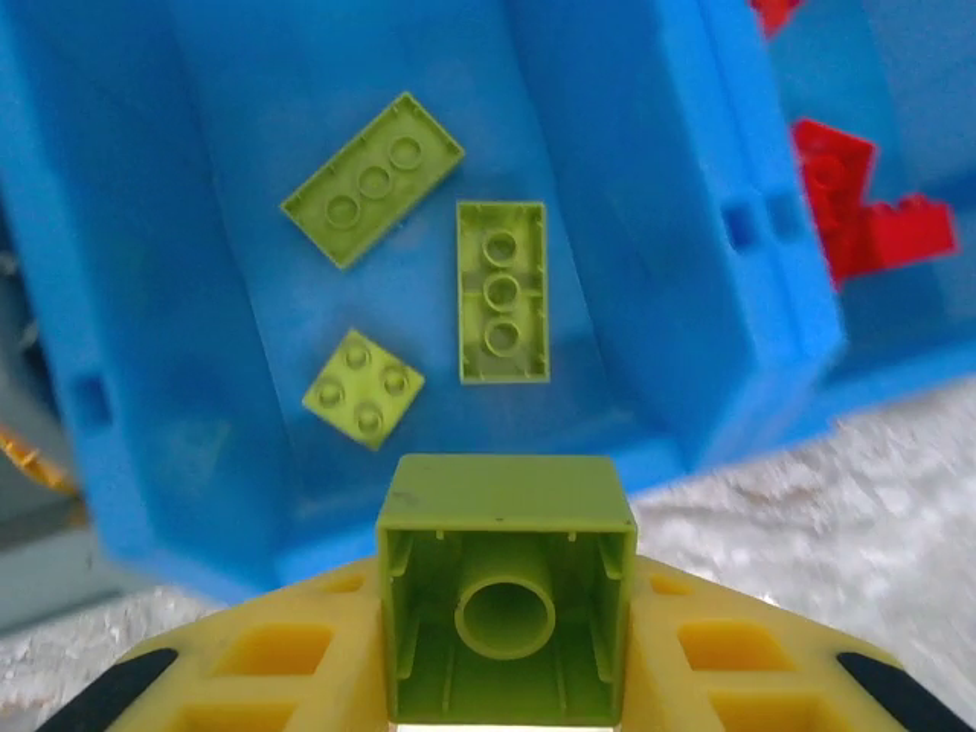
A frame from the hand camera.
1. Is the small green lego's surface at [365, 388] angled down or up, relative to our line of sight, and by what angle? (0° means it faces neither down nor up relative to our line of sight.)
2° down
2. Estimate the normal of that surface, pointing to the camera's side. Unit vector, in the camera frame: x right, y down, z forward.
(0.11, 0.00, -0.99)
